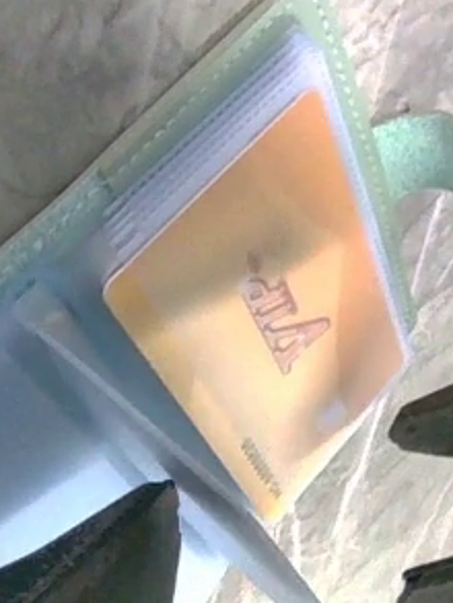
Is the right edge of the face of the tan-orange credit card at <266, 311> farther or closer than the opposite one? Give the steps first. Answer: Normal (right, down, forward): (0.68, 0.35, -0.65)
Result: farther
